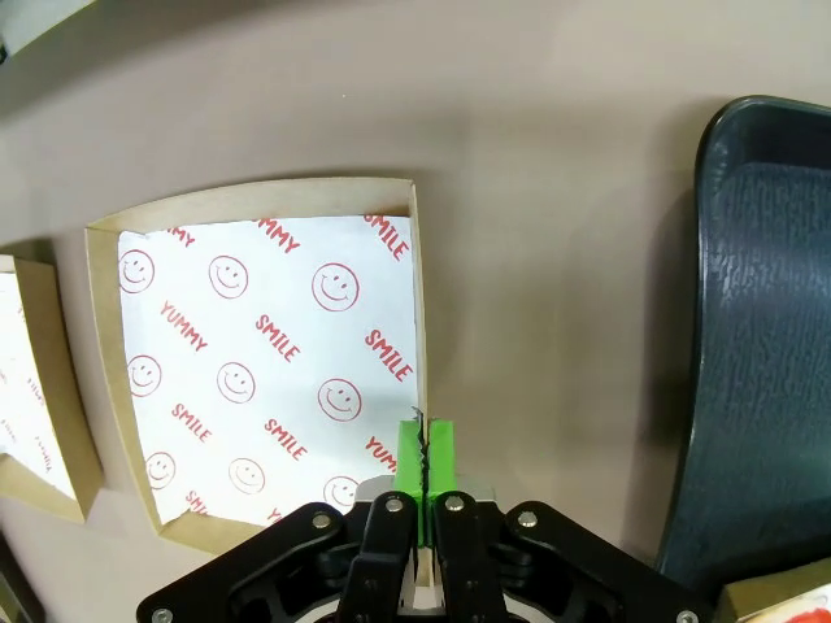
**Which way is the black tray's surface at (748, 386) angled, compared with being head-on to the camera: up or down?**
Down.

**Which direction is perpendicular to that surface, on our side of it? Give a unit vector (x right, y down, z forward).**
(-0.14, 0.19, -0.97)

